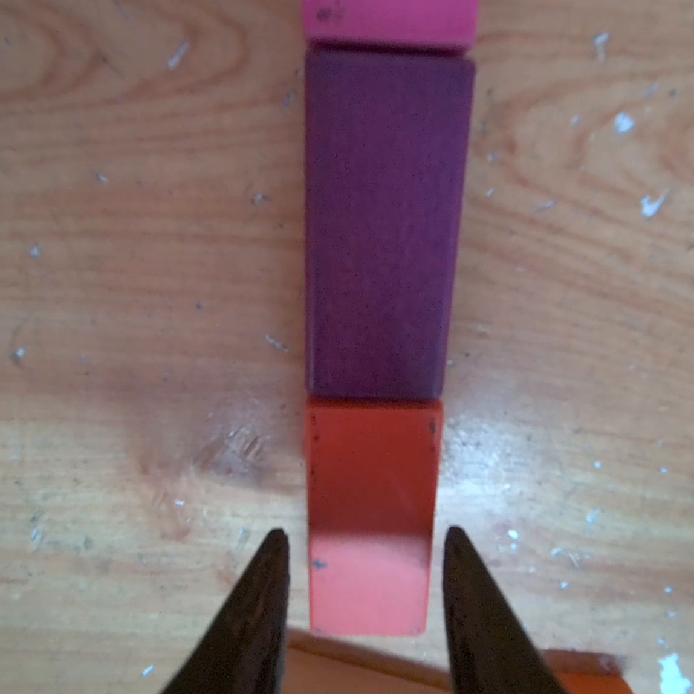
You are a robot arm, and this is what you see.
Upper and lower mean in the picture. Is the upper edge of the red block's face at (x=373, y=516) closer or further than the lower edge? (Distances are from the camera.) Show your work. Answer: Normal (right, down, forward): [-0.03, 0.34, -0.94]
Result: closer
